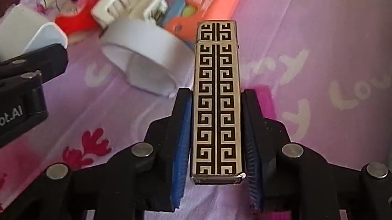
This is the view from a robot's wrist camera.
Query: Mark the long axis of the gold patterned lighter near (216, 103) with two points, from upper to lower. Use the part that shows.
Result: (217, 21) and (215, 184)
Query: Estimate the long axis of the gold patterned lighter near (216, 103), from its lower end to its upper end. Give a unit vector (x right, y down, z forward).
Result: [0.05, -0.87, 0.49]
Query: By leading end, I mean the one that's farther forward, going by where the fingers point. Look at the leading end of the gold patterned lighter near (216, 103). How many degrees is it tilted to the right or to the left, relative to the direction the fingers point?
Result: 1° right
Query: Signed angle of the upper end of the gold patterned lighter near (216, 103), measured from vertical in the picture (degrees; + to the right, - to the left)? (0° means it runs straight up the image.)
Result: 1
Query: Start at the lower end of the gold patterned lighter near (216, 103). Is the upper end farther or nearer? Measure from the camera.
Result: Farther
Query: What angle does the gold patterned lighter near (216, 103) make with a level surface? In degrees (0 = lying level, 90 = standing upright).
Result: 10°
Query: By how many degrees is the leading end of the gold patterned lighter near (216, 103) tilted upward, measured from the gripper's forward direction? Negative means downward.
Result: 28
